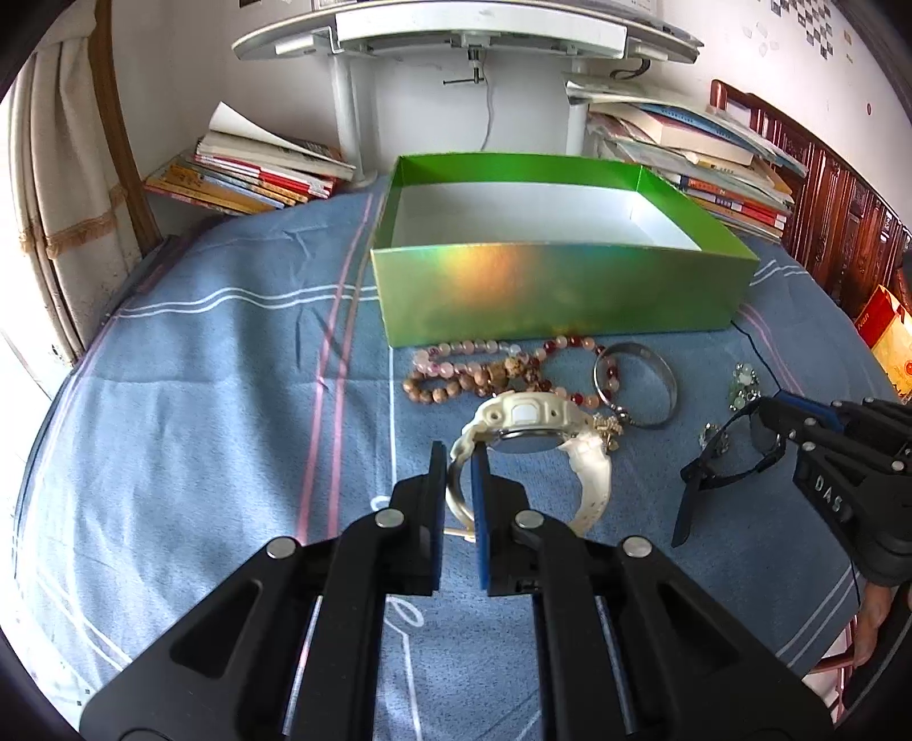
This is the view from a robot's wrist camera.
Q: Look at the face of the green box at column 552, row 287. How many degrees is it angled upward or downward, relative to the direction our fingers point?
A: 33° downward
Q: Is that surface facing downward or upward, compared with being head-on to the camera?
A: downward
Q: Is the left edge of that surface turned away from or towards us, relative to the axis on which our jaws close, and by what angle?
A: 4° towards us
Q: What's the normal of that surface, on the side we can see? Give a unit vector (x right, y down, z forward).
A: [0.07, 0.76, -0.64]
